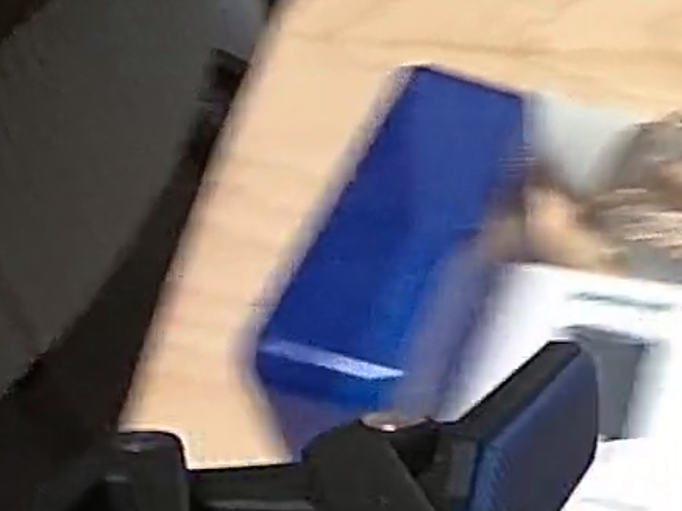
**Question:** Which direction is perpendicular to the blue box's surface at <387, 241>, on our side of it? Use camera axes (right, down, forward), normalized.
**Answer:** x=-0.08, y=-0.62, z=-0.78

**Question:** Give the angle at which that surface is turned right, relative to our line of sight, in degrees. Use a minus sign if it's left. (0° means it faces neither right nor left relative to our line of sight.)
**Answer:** -3

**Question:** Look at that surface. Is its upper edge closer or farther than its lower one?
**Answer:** farther

